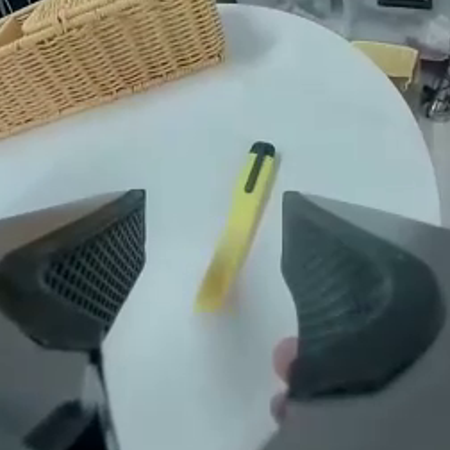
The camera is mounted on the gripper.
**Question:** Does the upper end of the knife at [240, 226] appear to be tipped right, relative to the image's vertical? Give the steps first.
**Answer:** Ends: upper [268, 143]; lower [206, 315]
Result: Yep

